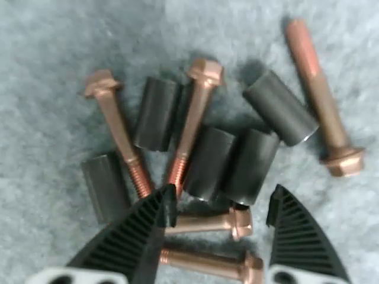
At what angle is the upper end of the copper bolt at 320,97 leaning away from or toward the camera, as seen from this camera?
1 degree away
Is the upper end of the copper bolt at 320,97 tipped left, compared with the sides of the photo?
Yes
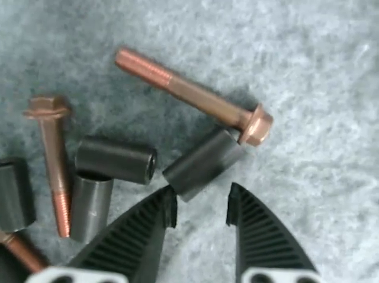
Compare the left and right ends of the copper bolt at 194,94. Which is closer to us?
Right
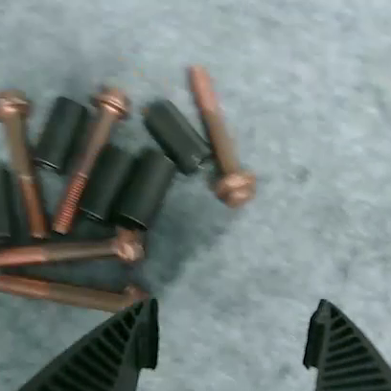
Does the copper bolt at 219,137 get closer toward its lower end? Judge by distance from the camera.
Yes
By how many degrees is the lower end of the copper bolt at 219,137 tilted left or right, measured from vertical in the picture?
19 degrees right
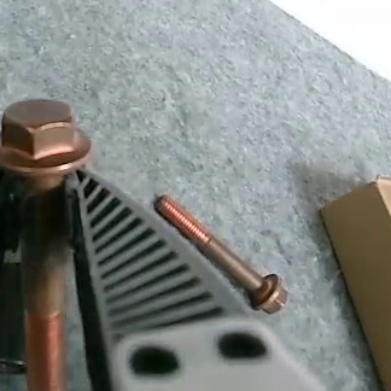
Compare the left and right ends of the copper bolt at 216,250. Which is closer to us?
Left
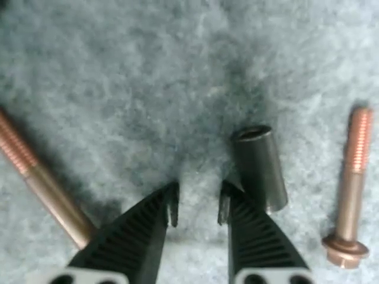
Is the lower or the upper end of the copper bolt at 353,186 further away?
Lower
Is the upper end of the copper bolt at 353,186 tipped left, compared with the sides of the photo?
No
